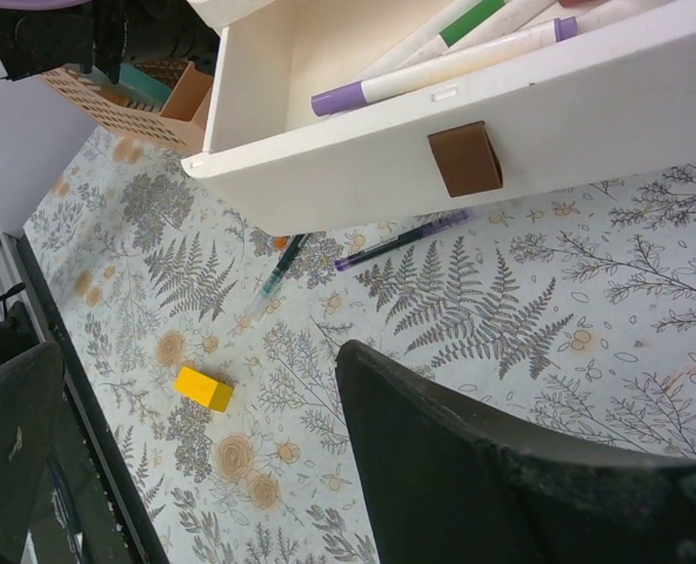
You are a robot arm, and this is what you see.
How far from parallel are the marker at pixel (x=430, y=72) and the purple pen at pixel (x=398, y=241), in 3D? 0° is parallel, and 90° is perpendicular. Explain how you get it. Ends: left (x=313, y=109); right (x=576, y=26)
Axis, right to left (right, down, forward): [-0.96, 0.14, 0.23]
Other ends: right (x=467, y=212); left (x=335, y=267)
Other axis, left to right: [0.90, -0.37, -0.24]
Result: 14°
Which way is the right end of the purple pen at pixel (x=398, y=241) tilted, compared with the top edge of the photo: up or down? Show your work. Ends: right (x=467, y=212); left (x=335, y=267)
Result: up
